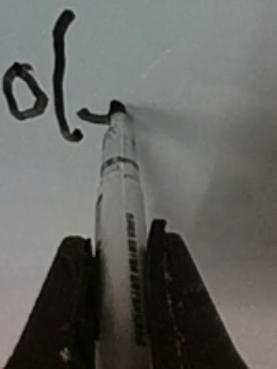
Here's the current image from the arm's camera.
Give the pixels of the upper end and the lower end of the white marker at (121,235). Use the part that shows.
(118,102) and (125,368)

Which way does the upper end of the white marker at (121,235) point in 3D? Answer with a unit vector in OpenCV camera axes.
[-0.04, -0.55, 0.84]

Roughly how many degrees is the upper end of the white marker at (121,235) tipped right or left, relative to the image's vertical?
left by 1°

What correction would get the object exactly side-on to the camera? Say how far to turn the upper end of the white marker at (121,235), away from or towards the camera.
turn it towards the camera by 56°

